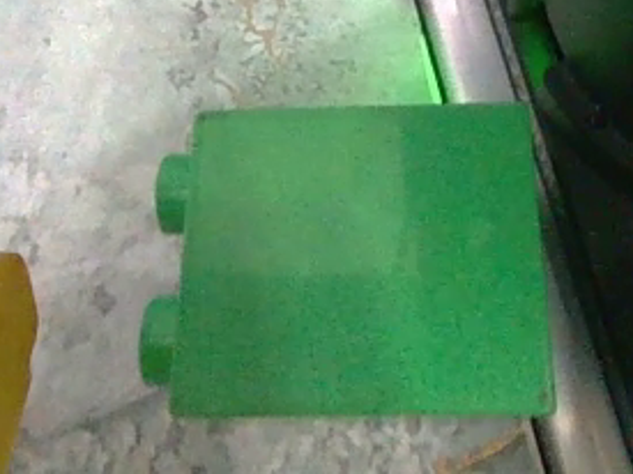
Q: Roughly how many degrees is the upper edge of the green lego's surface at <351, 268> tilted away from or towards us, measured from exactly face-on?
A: Away by 7°.
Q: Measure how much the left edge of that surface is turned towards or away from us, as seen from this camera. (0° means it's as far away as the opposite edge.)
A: Away by 3°.
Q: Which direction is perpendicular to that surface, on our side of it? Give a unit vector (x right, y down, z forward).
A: [-0.09, -0.16, -0.98]
